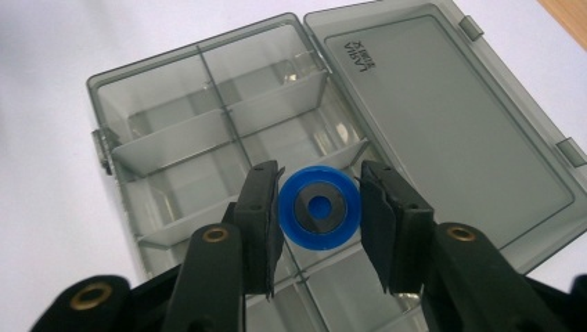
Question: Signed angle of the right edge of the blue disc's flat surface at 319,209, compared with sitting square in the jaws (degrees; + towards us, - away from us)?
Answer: 1

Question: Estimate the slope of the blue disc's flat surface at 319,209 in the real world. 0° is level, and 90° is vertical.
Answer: 14°

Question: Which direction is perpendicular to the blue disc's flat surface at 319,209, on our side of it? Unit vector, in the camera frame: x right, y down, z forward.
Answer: (-0.02, -0.08, -1.00)

